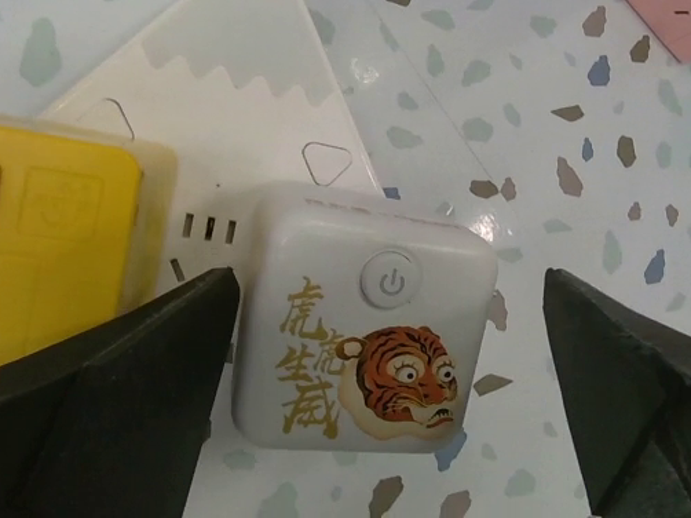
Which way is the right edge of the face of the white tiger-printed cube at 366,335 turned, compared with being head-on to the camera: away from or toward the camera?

away

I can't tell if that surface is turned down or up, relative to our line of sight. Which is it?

down

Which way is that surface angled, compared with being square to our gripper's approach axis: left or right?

right

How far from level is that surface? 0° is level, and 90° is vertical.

14 deg

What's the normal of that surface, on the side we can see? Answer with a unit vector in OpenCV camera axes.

x=0.16, y=0.23, z=-0.96

